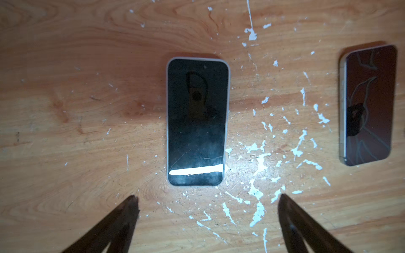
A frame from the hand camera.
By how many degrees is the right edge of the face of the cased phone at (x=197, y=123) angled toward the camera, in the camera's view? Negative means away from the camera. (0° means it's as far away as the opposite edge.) -2
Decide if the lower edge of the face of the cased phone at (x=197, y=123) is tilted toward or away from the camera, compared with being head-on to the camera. Away from the camera.
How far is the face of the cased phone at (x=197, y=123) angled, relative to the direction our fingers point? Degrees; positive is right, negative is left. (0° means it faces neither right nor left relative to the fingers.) 4
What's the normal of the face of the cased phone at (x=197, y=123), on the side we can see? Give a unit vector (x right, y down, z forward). (0.06, 0.19, -0.98)
